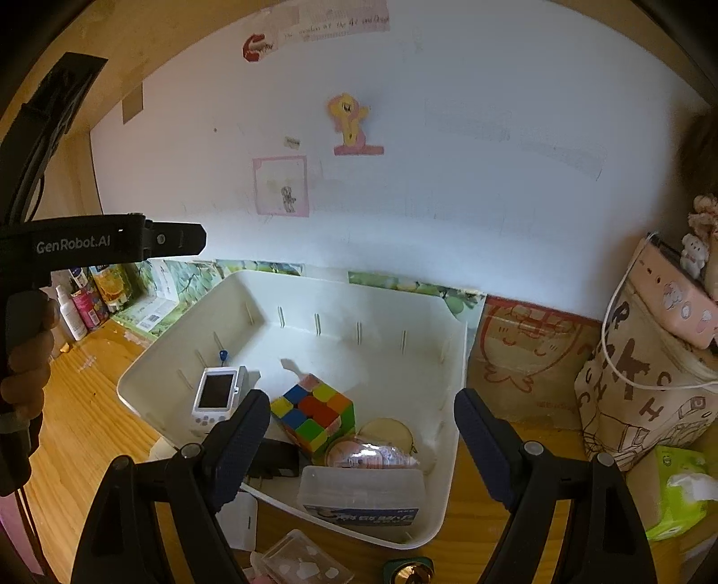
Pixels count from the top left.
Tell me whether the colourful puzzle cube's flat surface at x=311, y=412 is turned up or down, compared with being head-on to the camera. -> up
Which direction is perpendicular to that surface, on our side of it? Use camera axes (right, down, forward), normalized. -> (-0.04, -0.83, -0.55)
